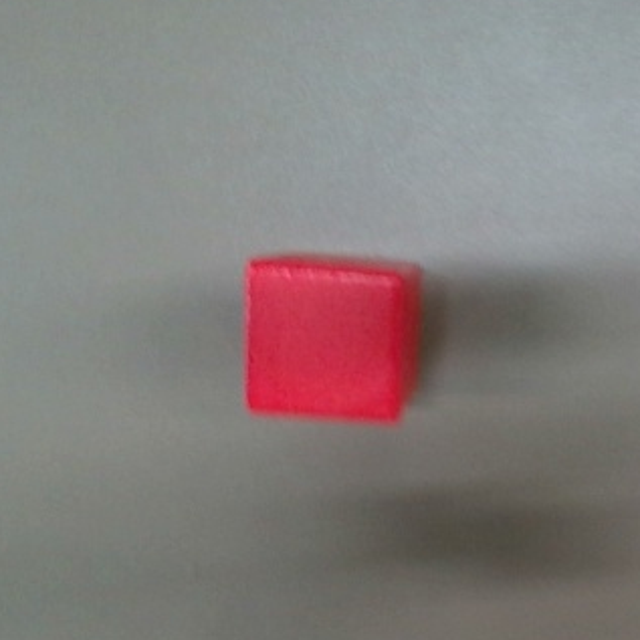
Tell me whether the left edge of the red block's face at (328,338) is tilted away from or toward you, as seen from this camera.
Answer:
away
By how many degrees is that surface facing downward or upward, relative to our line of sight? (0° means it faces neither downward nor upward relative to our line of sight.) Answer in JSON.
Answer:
{"direction": "down", "degrees": 8}
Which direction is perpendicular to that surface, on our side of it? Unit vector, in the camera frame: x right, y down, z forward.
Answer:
(-0.24, 0.12, -0.96)
